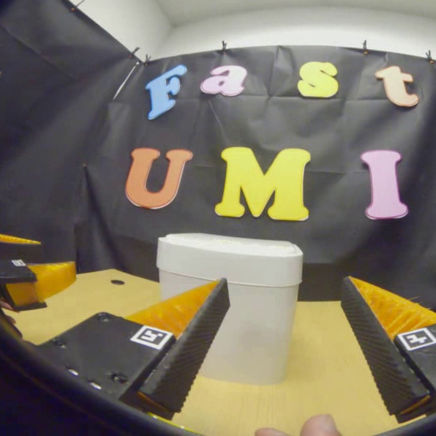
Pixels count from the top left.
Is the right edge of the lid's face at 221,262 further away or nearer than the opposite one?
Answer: Nearer.
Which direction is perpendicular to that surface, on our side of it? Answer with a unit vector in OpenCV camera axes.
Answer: x=-0.21, y=0.04, z=-0.98
